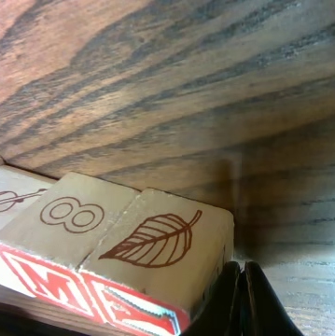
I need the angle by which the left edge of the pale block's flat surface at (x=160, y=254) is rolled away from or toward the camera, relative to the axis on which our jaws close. away from the camera by 1 deg
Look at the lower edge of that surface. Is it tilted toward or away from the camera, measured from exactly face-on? toward the camera
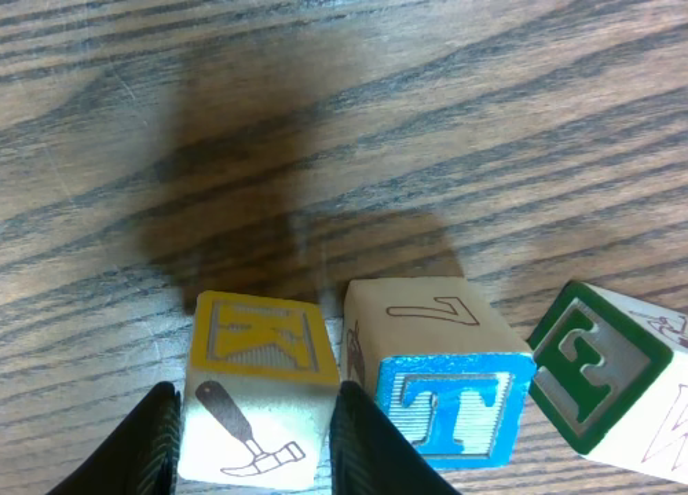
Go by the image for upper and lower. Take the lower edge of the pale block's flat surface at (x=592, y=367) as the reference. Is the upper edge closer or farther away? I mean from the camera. farther away
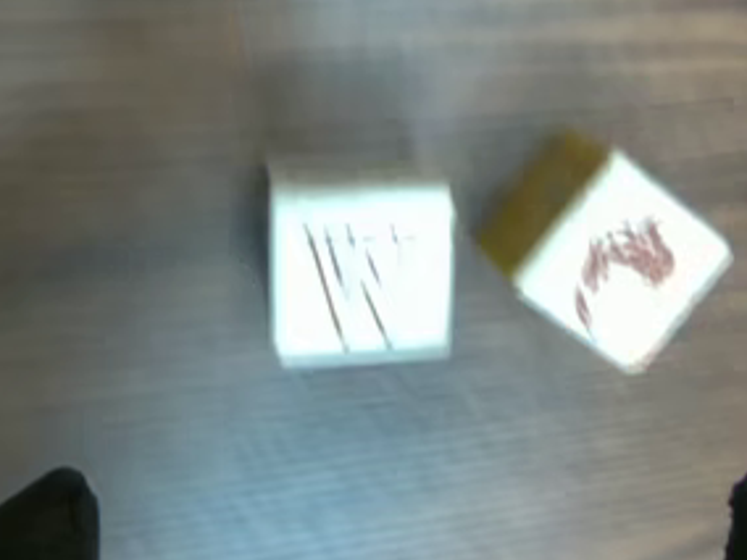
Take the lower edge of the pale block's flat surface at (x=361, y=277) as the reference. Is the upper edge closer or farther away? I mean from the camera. closer
